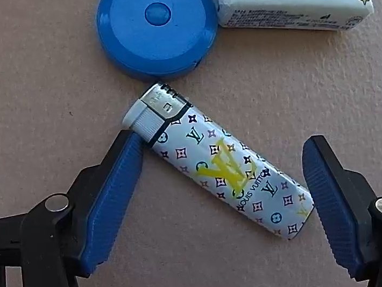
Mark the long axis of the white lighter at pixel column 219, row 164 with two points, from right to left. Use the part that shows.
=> column 305, row 223 and column 137, row 99
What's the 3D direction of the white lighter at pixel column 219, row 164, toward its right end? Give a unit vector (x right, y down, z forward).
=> x=0.79, y=0.61, z=0.05
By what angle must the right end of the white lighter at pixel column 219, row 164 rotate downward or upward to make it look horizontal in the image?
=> Turn it up by 36°.
